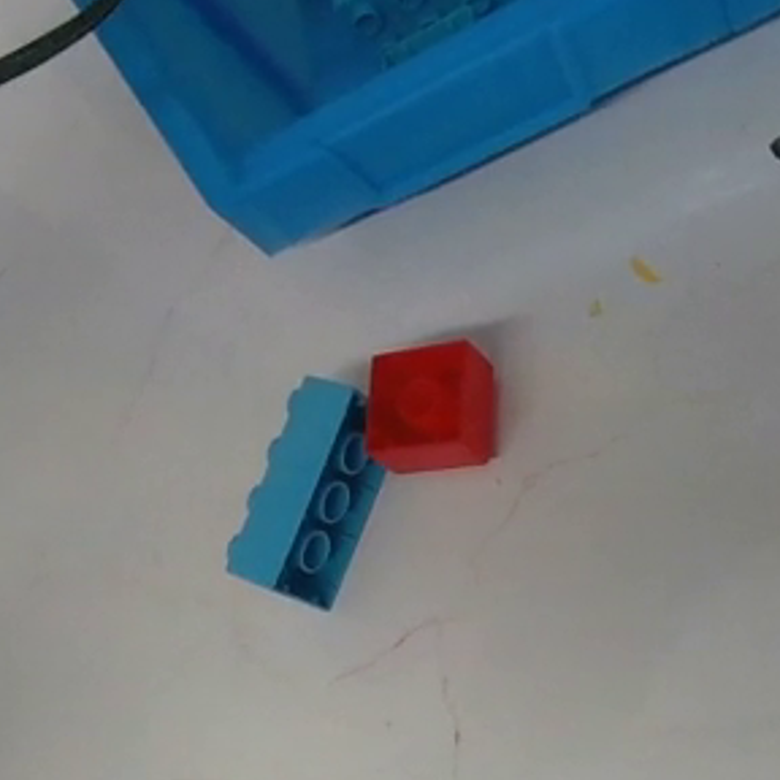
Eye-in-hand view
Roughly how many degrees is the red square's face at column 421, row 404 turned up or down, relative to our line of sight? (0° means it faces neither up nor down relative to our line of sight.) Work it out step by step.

Normal (right, down, forward): (-0.46, -0.28, -0.84)
Result: 18 degrees up

